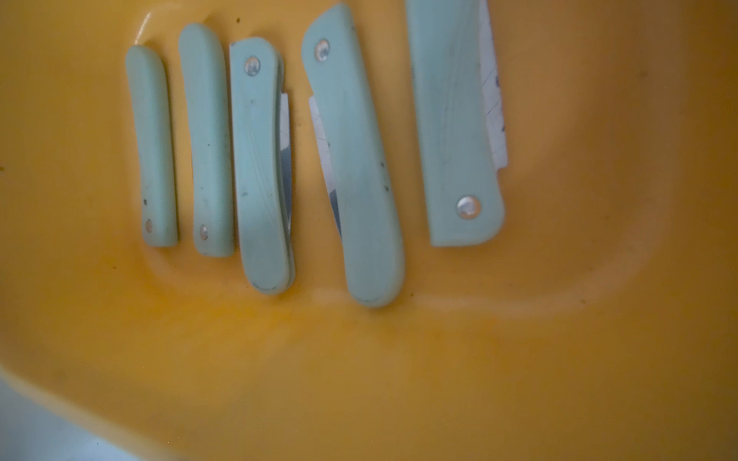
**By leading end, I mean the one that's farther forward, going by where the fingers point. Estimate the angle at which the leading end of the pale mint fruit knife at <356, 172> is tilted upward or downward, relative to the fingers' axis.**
62 degrees up

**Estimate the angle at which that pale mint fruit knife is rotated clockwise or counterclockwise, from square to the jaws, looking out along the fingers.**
15 degrees CCW

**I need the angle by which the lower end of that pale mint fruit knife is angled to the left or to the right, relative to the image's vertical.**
12 degrees right

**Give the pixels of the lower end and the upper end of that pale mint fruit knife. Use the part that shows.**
<383, 305> and <321, 8>

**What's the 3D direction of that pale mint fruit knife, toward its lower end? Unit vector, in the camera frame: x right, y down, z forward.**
[0.22, 0.98, -0.02]

